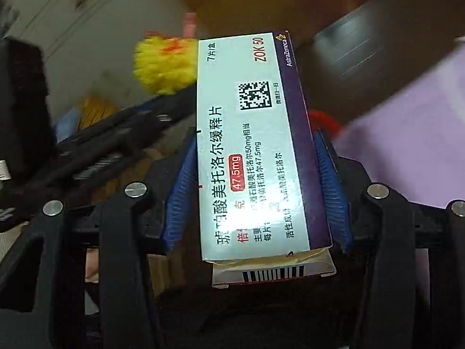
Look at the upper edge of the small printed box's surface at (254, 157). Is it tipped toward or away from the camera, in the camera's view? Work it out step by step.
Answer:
Normal (right, down, forward): (-0.09, -0.29, -0.95)
Result: away from the camera
